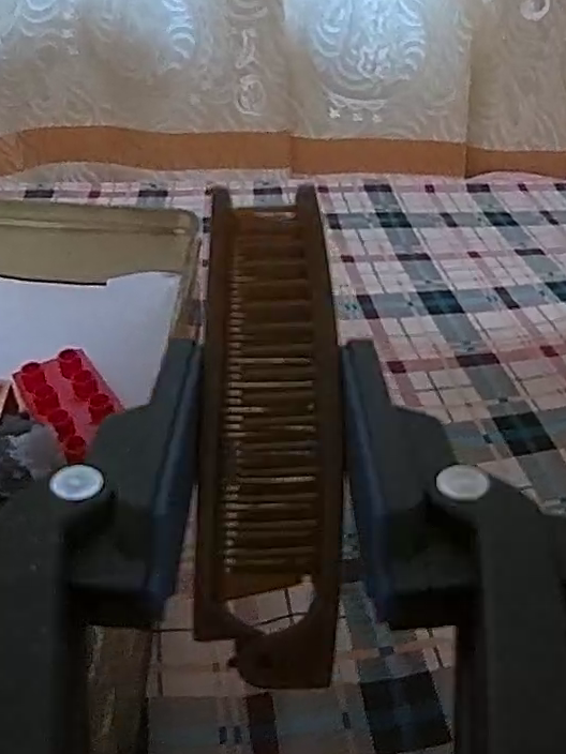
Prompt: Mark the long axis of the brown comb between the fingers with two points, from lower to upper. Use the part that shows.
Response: <262, 688> and <274, 186>

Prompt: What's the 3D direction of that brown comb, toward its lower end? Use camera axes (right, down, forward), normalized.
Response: x=-0.01, y=0.87, z=-0.49

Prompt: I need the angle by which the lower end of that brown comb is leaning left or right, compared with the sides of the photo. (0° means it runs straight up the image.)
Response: Left by 1 deg

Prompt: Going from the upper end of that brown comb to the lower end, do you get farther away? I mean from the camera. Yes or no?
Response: No

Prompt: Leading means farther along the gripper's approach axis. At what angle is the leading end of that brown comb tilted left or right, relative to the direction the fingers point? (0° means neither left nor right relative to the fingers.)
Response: Right by 2 deg

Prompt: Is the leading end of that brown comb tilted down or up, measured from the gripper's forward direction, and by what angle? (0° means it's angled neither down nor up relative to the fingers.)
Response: Up by 29 deg

